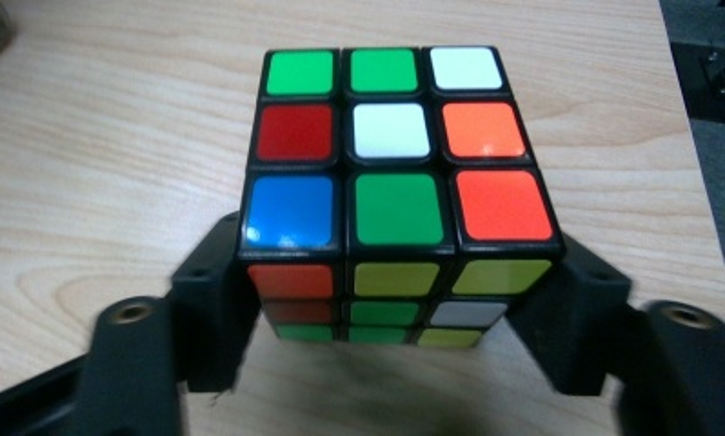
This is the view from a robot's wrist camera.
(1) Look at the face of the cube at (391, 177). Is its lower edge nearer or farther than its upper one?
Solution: Nearer.
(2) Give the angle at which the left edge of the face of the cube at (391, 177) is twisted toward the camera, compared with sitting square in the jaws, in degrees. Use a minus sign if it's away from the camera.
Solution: -2
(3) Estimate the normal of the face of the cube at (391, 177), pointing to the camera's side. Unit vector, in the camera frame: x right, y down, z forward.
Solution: x=0.03, y=-0.48, z=-0.88
